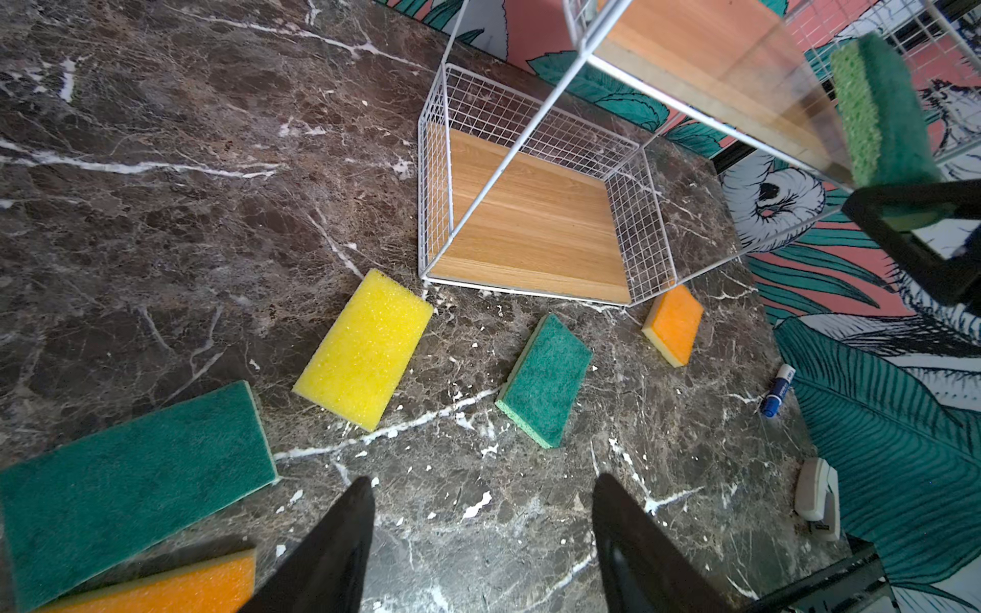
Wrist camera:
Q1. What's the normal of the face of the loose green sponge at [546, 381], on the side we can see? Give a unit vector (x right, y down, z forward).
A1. (0.46, -0.34, -0.82)

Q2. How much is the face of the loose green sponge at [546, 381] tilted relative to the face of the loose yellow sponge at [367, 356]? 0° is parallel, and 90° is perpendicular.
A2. 3°

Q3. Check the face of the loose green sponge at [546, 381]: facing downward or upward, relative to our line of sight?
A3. Upward

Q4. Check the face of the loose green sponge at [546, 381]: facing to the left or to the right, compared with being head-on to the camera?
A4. To the right

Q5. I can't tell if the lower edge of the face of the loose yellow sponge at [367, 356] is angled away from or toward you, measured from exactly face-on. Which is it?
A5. Toward me

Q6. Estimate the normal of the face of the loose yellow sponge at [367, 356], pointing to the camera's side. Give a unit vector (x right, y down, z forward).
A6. (0.50, -0.32, -0.81)

